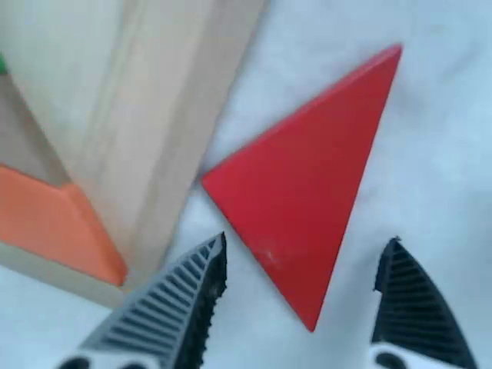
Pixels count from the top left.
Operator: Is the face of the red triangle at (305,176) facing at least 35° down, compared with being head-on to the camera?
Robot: no
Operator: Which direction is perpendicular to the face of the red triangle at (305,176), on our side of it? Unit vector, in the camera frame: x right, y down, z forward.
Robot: [-0.02, 0.29, -0.96]
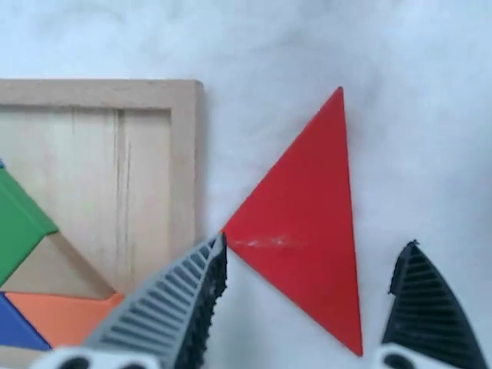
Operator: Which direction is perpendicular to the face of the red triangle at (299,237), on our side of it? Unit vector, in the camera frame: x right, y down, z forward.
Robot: [-0.18, 0.12, -0.98]
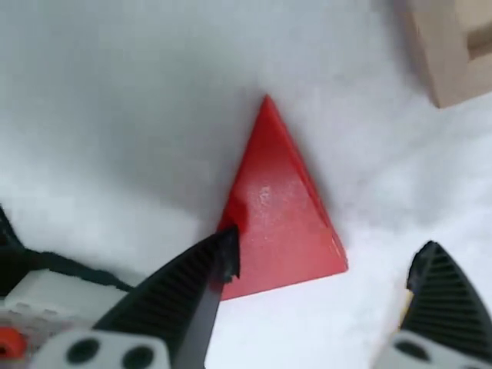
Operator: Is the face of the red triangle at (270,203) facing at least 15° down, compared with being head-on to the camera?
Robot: yes
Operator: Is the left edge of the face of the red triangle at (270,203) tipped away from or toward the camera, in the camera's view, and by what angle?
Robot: 5° away
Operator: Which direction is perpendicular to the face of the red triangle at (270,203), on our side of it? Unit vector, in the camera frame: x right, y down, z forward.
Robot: [-0.12, 0.53, -0.84]
